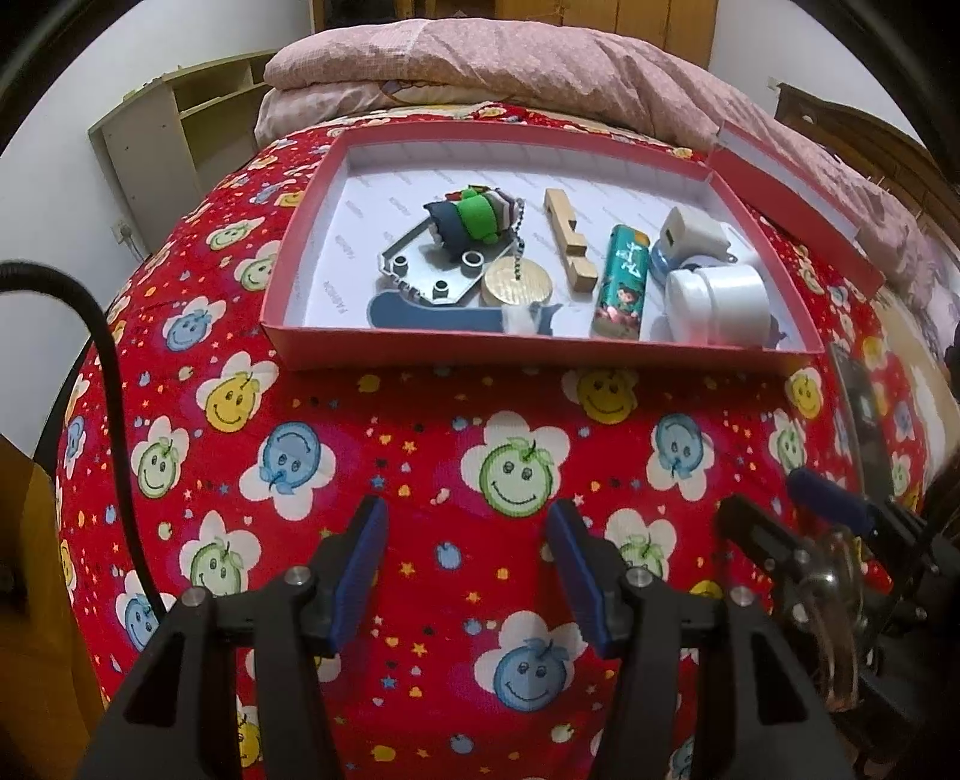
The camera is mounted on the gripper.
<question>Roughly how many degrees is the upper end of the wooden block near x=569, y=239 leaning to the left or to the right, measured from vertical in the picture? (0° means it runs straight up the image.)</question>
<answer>19° to the left.</answer>
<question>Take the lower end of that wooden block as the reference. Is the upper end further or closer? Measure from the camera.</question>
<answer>Further.</answer>
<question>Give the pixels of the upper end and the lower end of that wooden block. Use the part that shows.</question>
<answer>x=550, y=187 and x=586, y=292</answer>
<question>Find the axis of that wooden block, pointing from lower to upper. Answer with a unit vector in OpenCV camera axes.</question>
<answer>x=-0.07, y=-0.91, z=0.40</answer>
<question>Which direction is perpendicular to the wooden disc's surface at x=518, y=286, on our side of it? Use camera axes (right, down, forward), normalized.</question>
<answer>x=0.09, y=-0.43, z=-0.90</answer>
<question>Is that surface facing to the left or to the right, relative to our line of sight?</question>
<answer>To the right.</answer>
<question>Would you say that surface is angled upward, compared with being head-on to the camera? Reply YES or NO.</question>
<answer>YES</answer>
